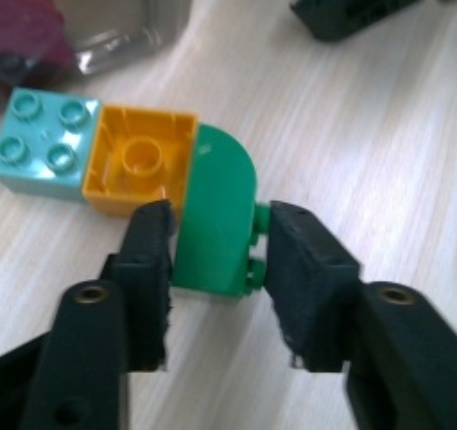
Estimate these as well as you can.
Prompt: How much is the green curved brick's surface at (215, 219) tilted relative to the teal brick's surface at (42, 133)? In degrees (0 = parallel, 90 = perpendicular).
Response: 3°

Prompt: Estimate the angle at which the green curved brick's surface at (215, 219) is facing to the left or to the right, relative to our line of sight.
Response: 4° right

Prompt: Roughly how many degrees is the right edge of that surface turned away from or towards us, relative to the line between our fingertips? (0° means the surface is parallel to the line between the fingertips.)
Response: 0°

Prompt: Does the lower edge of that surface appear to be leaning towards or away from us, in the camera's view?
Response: towards

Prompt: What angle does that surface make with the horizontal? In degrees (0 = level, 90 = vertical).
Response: 1°

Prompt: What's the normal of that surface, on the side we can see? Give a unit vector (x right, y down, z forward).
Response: (0.10, -0.27, -0.96)

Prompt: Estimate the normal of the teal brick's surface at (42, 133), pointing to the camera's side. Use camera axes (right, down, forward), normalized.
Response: (0.07, -0.23, -0.97)

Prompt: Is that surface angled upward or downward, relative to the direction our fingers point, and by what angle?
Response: 31° up

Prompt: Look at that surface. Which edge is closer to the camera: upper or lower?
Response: lower

